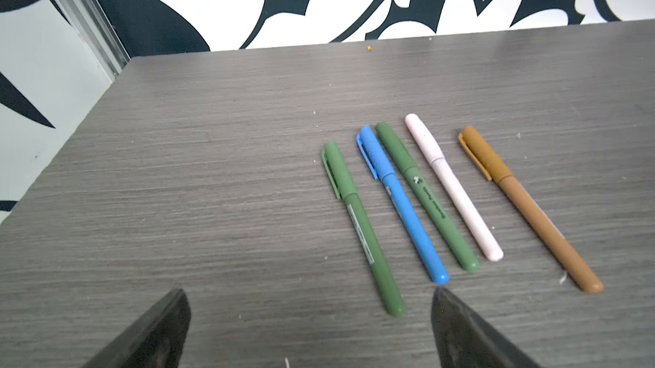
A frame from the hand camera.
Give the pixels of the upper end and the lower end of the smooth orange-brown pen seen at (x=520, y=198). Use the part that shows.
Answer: (x=463, y=129) and (x=597, y=292)
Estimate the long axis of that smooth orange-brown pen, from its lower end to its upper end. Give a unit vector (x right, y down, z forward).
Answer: [-0.23, -0.79, 0.57]
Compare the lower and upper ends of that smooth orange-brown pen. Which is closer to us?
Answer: lower
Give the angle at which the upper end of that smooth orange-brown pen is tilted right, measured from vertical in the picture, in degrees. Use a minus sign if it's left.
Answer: -40
